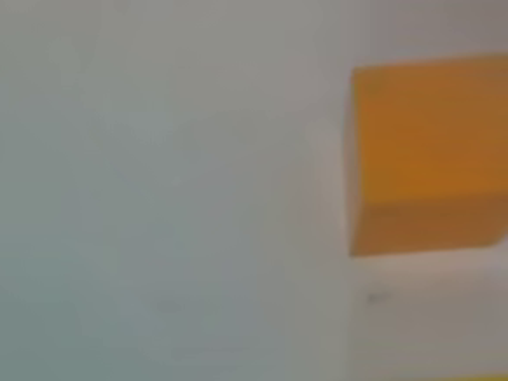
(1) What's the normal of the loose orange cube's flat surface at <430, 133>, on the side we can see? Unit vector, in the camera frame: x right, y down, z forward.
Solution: x=0.00, y=-0.43, z=-0.90
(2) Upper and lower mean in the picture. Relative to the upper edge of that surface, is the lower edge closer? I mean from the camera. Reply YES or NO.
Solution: YES
